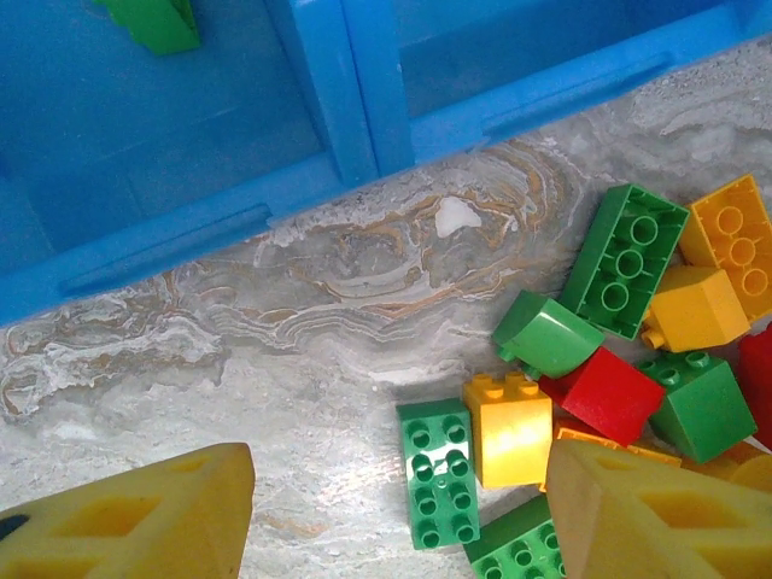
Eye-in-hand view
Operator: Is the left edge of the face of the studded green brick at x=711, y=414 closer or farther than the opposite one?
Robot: closer
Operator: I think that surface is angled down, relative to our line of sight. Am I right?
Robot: yep
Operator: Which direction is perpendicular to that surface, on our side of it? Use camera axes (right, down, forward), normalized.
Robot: [0.07, 0.10, -0.99]
